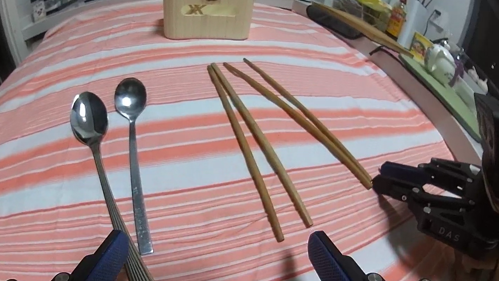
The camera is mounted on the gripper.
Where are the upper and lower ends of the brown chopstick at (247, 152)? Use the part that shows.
(208, 65) and (281, 241)
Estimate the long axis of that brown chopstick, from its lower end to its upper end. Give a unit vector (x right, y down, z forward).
(-0.32, -0.72, 0.62)
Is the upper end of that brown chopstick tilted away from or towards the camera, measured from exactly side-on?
Away.
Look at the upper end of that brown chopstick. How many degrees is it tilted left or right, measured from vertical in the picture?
Left by 22°.
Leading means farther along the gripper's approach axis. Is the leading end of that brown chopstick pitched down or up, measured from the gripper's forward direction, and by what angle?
Up by 39°.
